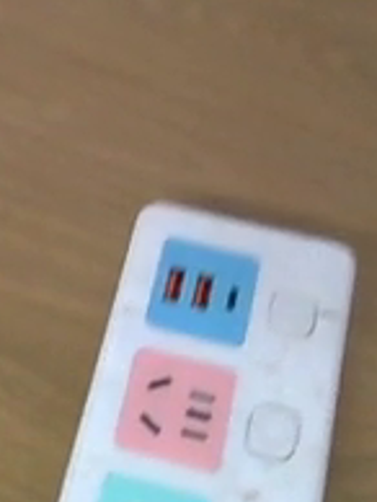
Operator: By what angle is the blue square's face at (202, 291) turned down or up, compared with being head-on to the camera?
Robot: 24° up.
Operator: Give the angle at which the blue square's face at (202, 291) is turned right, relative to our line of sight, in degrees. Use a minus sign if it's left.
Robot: 6
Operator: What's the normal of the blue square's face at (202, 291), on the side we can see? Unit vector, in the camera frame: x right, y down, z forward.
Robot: x=0.08, y=-0.44, z=-0.89
